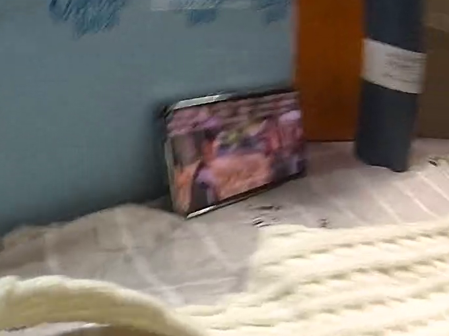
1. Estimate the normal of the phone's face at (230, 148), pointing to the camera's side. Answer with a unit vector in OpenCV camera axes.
x=0.72, y=0.01, z=-0.69
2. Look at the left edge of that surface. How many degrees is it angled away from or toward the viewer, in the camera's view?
toward by 47°
